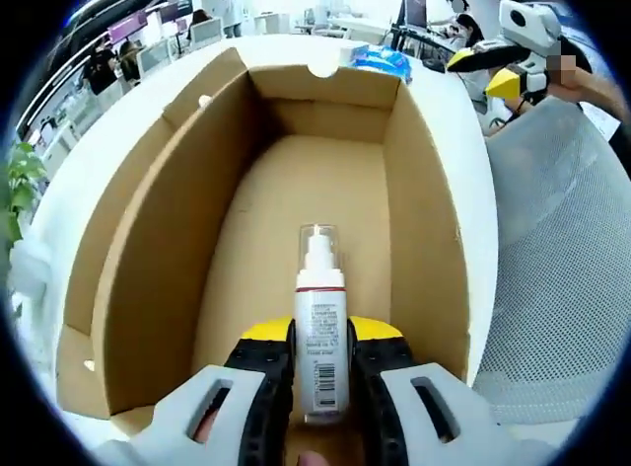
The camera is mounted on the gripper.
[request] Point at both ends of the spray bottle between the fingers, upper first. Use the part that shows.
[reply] 319,225 and 323,424
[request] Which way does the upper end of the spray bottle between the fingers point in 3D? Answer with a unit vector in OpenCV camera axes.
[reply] (0.00, -0.84, 0.54)
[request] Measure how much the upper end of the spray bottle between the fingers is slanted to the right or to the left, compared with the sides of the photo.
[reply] left by 1 degree
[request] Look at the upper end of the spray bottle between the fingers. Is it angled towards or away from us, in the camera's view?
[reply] away
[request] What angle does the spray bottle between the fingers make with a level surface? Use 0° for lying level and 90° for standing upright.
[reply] 7 degrees
